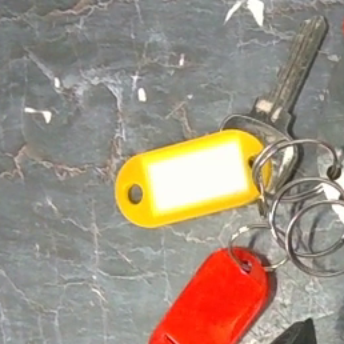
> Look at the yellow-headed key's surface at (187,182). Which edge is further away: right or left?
Left
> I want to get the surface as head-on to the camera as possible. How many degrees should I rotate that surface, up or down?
Turn it down by 3°
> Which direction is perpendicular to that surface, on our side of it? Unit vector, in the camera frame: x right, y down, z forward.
[-0.52, -0.06, -0.85]
